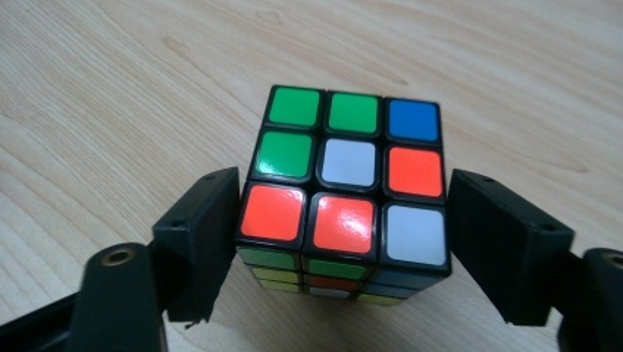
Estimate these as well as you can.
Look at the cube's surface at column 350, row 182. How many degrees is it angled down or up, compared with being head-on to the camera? 27° up.
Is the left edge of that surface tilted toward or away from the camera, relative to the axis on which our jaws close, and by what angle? 0°.
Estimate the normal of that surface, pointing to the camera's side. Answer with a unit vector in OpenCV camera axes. (0.00, -0.47, -0.88)
